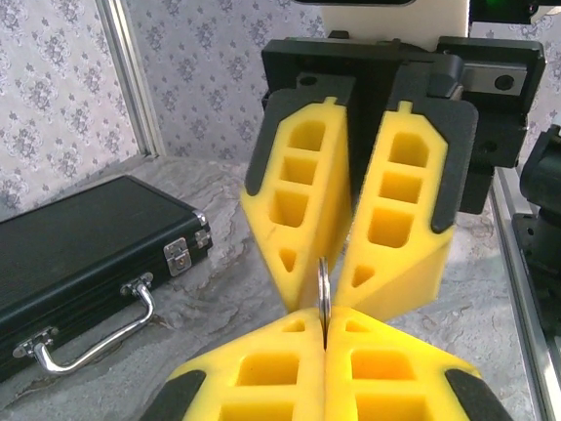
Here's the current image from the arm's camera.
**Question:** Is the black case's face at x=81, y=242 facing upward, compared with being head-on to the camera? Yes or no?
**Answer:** Yes.

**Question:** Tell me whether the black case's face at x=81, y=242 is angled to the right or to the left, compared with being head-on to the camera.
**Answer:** To the left.

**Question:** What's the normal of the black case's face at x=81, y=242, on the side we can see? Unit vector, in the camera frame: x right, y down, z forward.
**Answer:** x=-0.09, y=-0.86, z=-0.51

